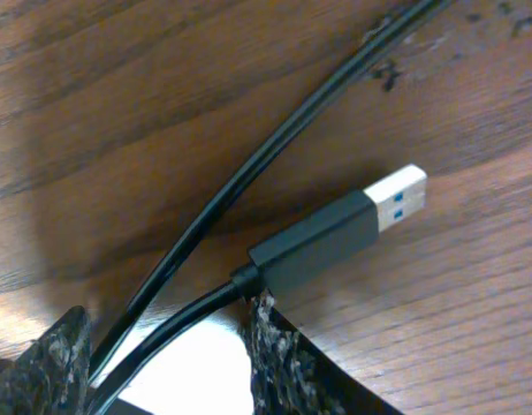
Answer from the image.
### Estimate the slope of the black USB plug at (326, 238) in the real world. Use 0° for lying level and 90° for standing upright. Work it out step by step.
Ends: right (429, 178); left (238, 289)
Axis, left to right (right, down, forward): x=0.84, y=-0.53, z=0.09
Up: x=0.19, y=0.24, z=-0.95
Result: 3 deg

